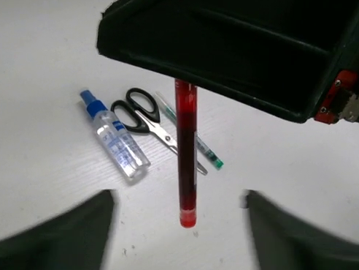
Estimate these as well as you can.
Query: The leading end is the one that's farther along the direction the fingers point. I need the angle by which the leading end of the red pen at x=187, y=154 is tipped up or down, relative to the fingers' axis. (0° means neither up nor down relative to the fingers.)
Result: Up by 75 deg.
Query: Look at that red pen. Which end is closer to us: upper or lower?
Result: Upper.
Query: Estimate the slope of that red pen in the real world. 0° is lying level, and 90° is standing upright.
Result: 53 deg.
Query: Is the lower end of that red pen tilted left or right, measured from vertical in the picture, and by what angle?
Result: Right by 1 deg.
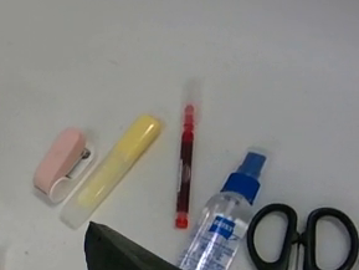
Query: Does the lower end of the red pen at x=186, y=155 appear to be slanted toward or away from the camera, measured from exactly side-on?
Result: Toward.
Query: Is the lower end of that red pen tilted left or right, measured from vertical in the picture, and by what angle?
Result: Left by 4 deg.
